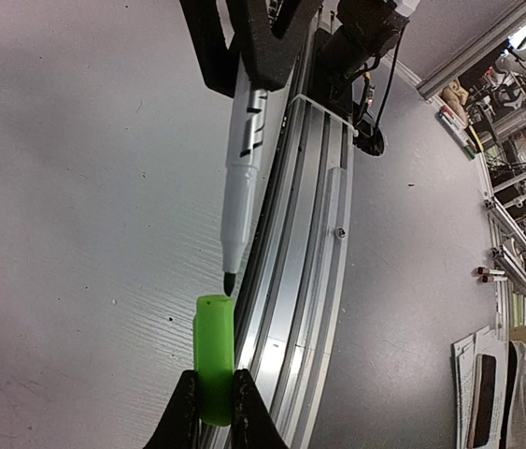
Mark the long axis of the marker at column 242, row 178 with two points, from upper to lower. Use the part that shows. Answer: column 255, row 61 and column 227, row 295
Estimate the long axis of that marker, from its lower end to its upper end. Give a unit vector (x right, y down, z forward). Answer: (0.12, -0.99, 0.01)
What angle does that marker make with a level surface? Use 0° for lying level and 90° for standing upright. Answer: 22 degrees
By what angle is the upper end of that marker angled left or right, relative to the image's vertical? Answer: 7 degrees right
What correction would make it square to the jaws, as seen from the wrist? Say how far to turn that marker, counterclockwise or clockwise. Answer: turn it 8 degrees counterclockwise
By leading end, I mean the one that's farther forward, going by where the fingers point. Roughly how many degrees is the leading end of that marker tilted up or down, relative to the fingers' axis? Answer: 64 degrees up
